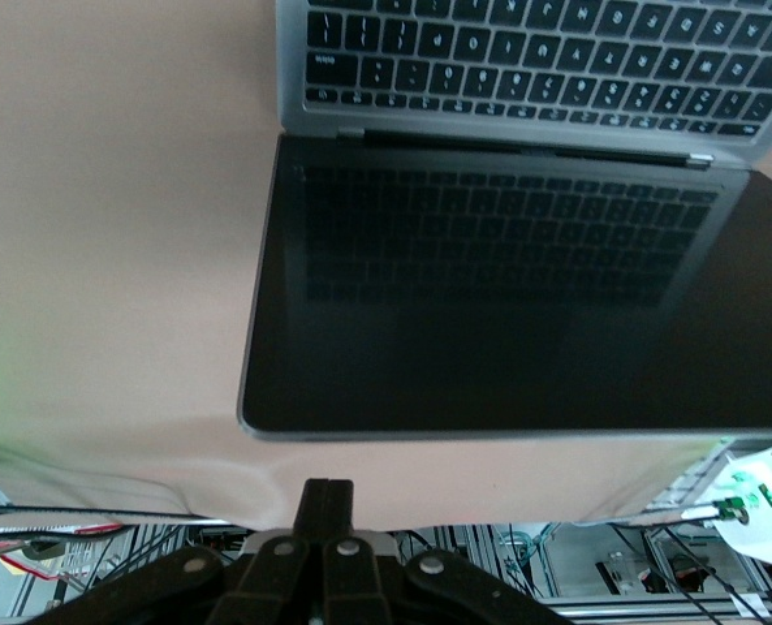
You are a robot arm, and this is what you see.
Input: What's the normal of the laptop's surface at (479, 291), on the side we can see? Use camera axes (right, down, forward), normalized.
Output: (0.15, -0.67, -0.72)
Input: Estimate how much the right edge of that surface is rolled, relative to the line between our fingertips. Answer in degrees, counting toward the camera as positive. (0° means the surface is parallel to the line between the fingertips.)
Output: -7
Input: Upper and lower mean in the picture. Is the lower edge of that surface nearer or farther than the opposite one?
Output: Nearer
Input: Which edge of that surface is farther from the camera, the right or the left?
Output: Right
